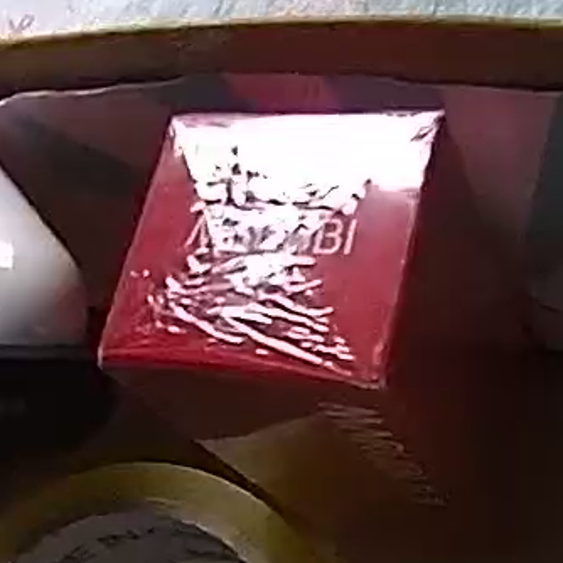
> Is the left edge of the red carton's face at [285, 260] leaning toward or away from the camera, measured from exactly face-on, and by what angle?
22° away from the camera
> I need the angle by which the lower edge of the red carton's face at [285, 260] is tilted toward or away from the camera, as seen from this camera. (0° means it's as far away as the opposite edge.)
30° toward the camera
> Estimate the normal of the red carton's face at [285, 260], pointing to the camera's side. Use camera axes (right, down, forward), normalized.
[-0.33, -0.46, -0.83]
